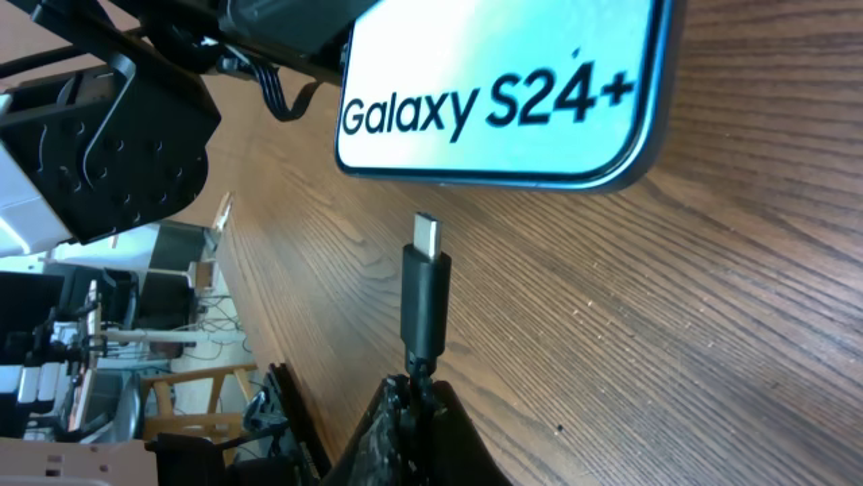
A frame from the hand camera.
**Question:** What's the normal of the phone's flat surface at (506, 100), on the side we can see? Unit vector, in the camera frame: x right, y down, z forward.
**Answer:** (-0.68, -0.07, -0.73)

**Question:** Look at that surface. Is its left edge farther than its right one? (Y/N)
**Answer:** Y

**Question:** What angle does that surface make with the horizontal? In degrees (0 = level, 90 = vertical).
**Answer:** 7 degrees

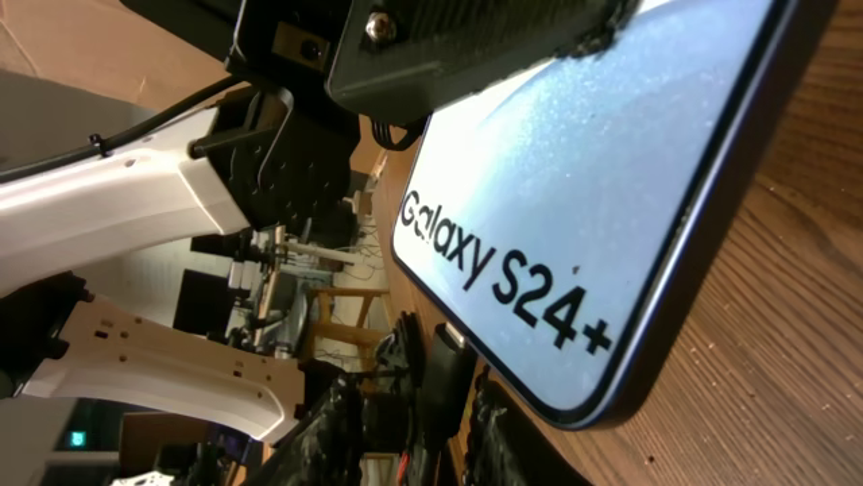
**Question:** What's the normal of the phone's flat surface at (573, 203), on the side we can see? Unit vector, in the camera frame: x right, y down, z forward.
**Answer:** (-0.85, -0.20, -0.49)

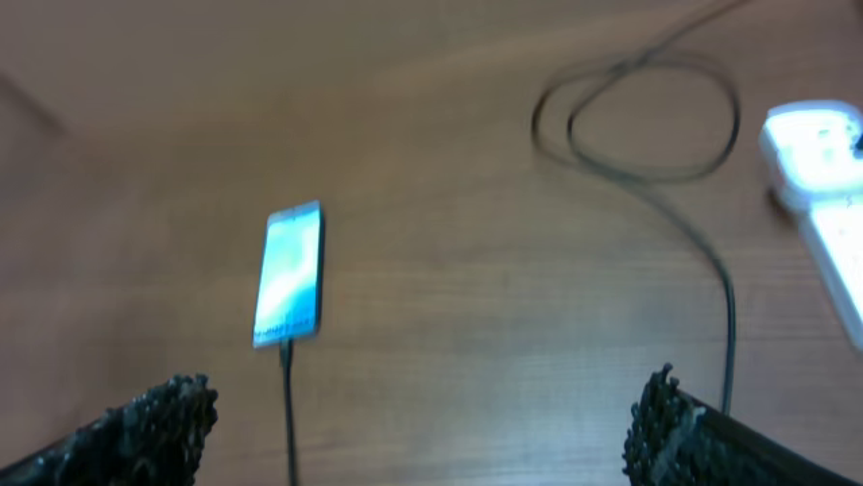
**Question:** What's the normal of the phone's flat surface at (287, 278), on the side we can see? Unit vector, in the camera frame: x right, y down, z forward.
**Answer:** (-0.34, -0.51, -0.79)

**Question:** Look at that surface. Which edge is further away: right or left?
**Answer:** the left edge

